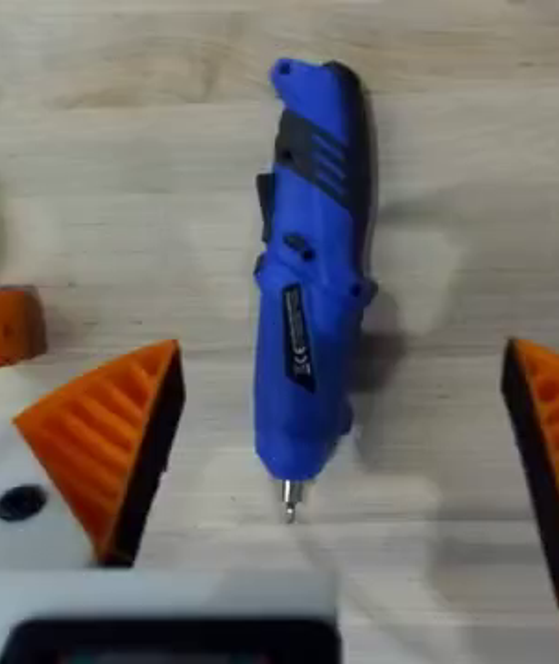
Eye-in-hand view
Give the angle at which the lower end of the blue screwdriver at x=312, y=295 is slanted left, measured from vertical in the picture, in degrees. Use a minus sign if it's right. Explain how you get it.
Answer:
Ends: lower x=289, y=522; upper x=335, y=63
Result: 6
